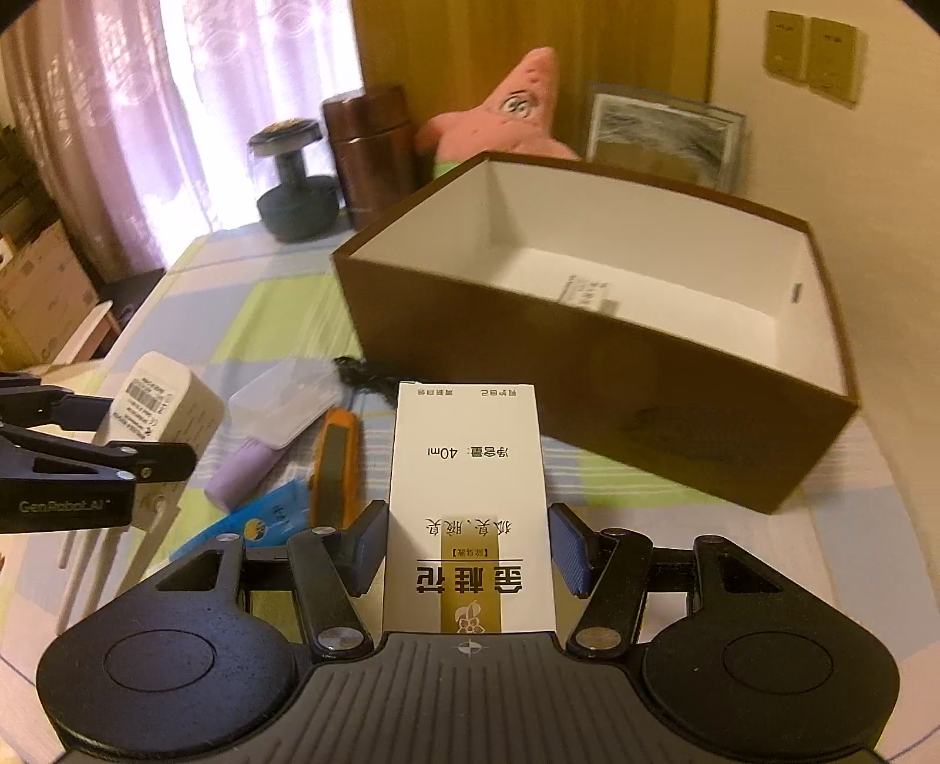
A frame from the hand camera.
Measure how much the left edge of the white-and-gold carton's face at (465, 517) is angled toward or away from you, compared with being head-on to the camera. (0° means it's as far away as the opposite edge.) 1 deg toward
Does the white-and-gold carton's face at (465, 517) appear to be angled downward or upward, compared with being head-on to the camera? up
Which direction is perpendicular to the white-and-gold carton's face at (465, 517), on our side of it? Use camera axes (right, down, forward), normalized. x=0.02, y=-0.60, z=-0.80
